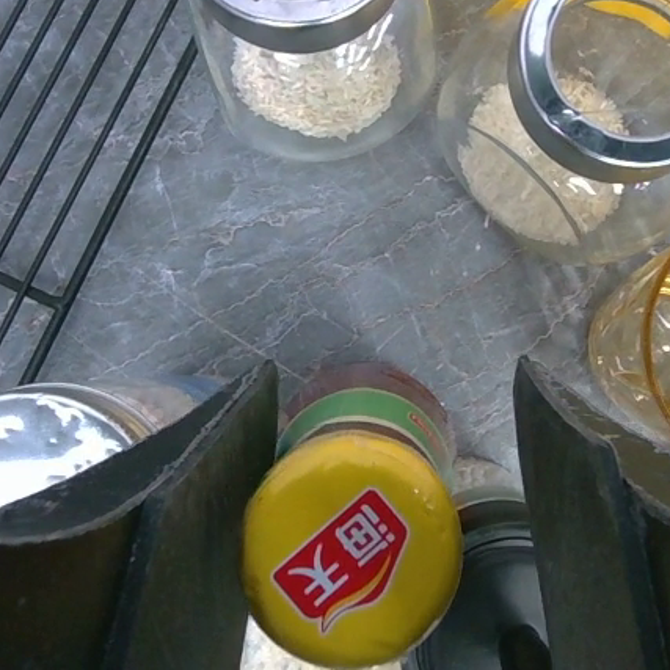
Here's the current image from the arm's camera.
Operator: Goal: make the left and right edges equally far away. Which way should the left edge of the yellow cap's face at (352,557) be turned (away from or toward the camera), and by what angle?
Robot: Turn it 3 degrees toward the camera.
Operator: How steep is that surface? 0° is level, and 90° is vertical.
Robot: 2 degrees.
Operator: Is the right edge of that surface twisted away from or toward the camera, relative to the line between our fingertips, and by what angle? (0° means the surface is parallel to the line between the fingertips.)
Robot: 1 degree away.
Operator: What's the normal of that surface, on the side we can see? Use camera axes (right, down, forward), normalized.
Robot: x=-0.08, y=-0.06, z=-0.99
